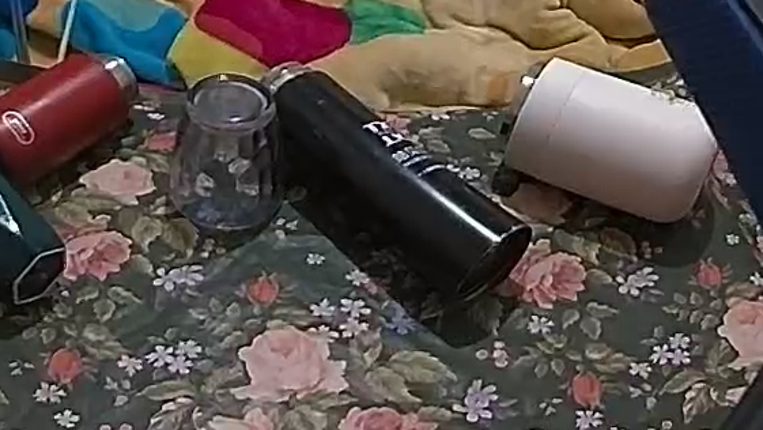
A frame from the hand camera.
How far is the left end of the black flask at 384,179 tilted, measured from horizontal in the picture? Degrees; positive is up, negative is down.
40
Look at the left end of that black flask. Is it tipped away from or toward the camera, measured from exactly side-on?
Away.
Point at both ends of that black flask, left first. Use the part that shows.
267,76 and 506,275
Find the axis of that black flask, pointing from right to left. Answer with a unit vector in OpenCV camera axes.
(-0.65, -0.61, 0.45)
